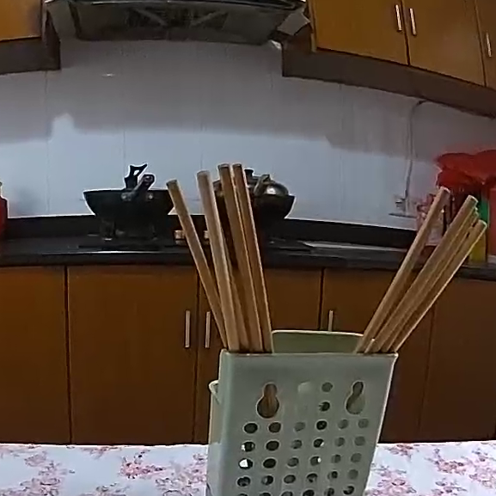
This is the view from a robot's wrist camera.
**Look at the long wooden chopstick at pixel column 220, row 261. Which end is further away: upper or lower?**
Lower.

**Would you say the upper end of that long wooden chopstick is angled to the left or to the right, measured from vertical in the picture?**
Left.

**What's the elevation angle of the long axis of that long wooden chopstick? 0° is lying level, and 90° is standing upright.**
62 deg.

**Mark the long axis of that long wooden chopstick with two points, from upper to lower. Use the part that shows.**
column 204, row 171 and column 235, row 351

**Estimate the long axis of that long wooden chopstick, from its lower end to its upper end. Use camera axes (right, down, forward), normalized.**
[-0.11, -0.87, -0.49]

